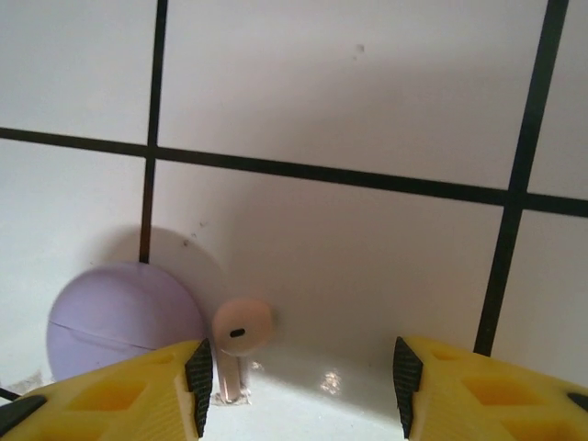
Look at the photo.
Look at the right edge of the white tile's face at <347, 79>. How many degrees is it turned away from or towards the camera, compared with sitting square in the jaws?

towards by 16 degrees

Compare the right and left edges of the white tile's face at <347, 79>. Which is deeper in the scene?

left

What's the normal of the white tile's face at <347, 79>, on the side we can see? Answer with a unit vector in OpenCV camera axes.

x=-0.29, y=0.09, z=-0.95

